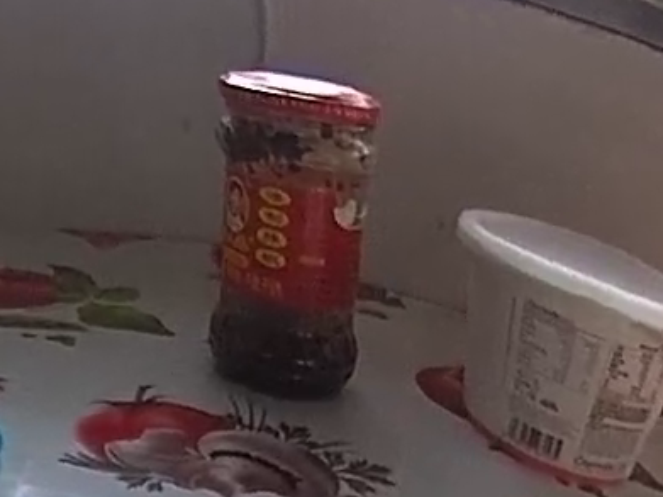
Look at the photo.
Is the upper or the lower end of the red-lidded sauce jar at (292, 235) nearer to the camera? the upper end
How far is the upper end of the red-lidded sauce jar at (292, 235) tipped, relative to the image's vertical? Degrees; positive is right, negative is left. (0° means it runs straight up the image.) 4
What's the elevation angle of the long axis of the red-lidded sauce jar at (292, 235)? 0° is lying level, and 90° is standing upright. 89°
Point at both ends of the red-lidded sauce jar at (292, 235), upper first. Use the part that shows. (300, 76) and (276, 395)
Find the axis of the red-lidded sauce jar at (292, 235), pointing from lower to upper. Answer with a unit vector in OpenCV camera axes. x=0.15, y=-0.96, z=-0.25
